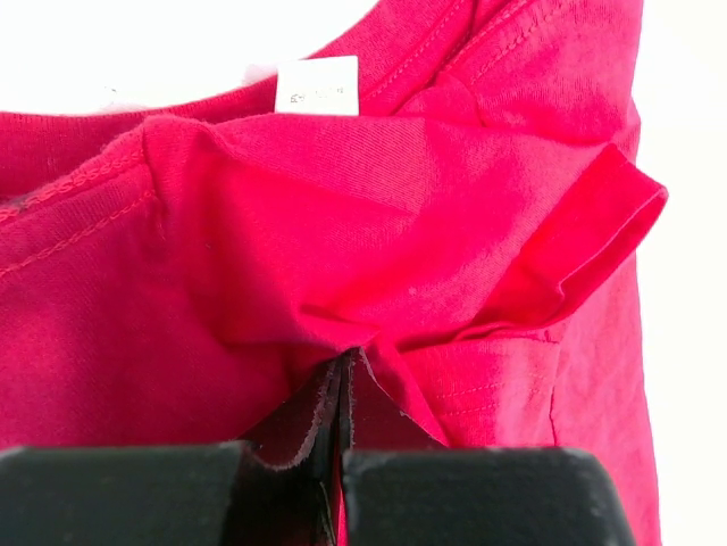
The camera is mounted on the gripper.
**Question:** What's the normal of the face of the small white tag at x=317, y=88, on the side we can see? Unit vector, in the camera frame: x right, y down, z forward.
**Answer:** x=0.30, y=0.12, z=-0.95

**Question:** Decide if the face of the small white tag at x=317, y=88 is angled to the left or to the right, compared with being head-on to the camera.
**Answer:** To the right

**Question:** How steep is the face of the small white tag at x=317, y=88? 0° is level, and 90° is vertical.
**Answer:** 15 deg

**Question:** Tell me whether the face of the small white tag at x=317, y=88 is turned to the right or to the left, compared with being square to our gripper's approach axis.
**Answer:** To the right

